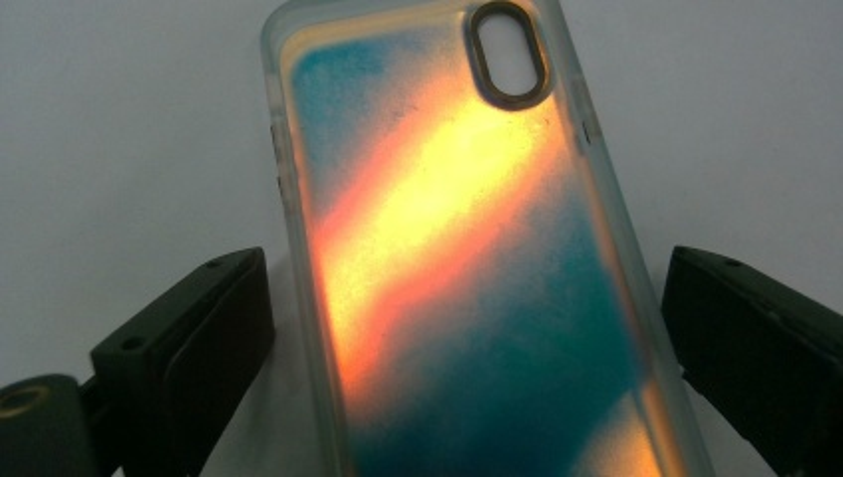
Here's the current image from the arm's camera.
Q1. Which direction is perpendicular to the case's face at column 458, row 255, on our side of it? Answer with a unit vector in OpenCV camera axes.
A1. [0.00, -0.22, -0.98]

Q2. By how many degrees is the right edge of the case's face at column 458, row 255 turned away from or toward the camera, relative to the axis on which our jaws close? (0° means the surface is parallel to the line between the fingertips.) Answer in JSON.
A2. {"direction": "none", "degrees": 0}

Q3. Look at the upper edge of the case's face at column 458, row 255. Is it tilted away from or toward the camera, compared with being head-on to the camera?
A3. Away

